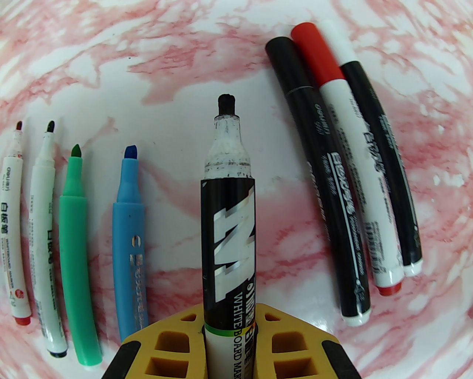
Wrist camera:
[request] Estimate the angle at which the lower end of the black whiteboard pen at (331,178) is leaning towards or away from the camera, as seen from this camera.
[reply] 3 degrees towards.
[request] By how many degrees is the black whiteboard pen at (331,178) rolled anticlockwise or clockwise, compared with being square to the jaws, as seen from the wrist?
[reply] 17 degrees anticlockwise.
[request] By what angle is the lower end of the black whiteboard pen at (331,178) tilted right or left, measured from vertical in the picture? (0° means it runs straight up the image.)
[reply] 15 degrees right.
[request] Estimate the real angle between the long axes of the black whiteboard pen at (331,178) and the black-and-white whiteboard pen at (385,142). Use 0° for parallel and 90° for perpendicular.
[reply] 1 degree.
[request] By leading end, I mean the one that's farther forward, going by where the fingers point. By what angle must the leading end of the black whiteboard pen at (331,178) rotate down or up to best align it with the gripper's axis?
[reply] Turn it 56 degrees down.
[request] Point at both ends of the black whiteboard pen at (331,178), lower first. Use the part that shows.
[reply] (357,325) and (277,37)
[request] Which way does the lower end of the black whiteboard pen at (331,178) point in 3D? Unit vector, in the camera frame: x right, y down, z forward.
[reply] (0.25, 0.96, -0.10)
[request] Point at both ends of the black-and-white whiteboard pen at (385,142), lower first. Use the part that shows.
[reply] (413,276) and (324,20)
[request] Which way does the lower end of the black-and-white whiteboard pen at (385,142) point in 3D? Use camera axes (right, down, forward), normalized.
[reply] (0.27, 0.96, -0.10)
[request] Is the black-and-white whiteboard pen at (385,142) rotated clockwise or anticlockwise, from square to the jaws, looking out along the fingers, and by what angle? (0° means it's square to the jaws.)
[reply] 18 degrees anticlockwise.
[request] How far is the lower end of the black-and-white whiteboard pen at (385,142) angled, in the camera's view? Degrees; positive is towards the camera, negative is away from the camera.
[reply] 7
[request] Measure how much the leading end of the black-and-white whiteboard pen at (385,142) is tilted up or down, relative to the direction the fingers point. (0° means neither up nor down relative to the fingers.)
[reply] 56 degrees up.
